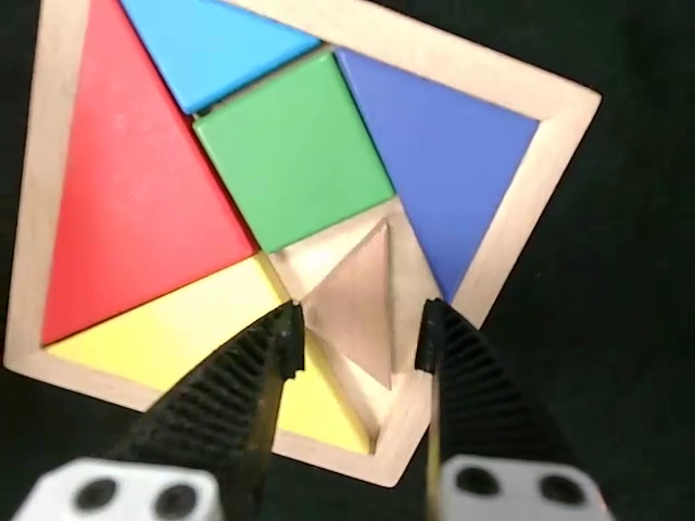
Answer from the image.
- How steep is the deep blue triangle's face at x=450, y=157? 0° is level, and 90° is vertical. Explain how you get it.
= Normal (right, down, forward): x=-0.02, y=0.36, z=-0.93
Up: x=0.00, y=0.37, z=-0.93
Result: 1 deg.
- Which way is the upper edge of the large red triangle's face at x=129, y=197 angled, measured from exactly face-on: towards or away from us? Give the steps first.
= Normal (right, down, forward): x=-0.05, y=0.36, z=-0.93
Result: Towards.
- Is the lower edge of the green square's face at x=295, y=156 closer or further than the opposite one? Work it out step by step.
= Normal (right, down, forward): x=-0.03, y=0.35, z=-0.94
Result: Further.
